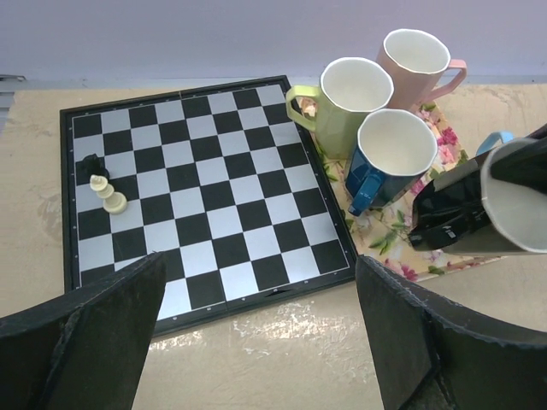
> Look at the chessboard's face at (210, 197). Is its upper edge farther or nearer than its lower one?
Farther
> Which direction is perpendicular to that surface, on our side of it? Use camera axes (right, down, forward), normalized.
[0.07, -0.43, -0.90]
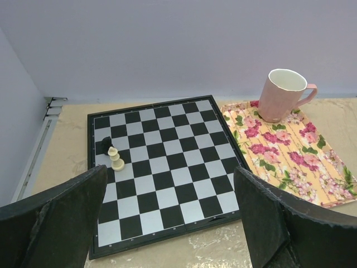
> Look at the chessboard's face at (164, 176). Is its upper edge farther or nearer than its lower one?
Farther
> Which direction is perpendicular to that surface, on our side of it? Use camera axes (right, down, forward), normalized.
[0.03, -0.62, -0.78]
